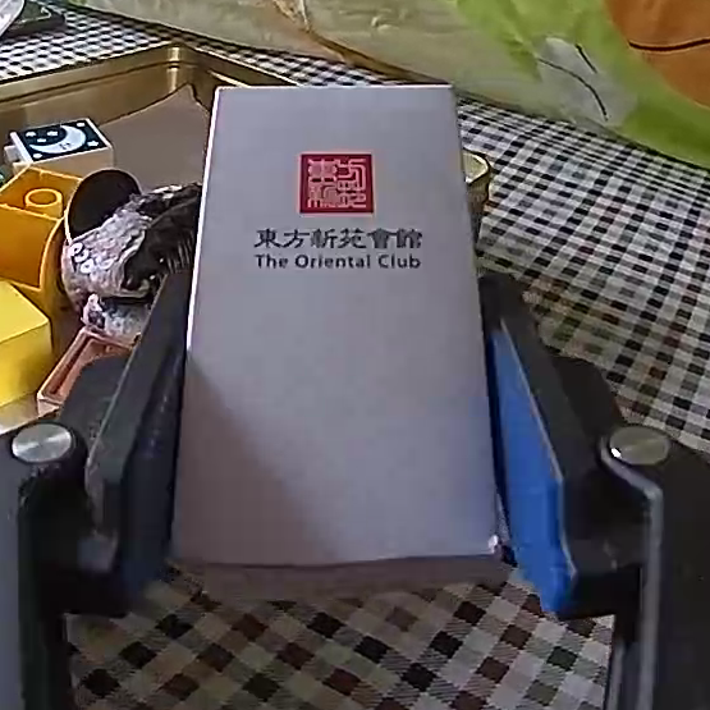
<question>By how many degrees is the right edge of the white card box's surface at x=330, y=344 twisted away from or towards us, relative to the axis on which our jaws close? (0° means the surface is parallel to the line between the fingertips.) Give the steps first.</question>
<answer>Normal (right, down, forward): [0.00, -0.35, -0.94]
Line between the fingertips: [1.00, 0.00, 0.03]
Result: 1 degree towards</answer>
